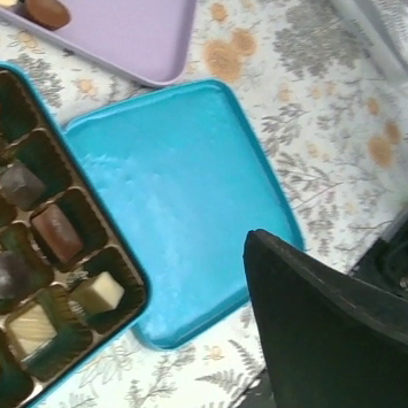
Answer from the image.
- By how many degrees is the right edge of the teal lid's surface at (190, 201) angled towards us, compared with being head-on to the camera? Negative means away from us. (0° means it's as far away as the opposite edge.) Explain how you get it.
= Normal (right, down, forward): x=0.59, y=-0.22, z=-0.78
Result: -36
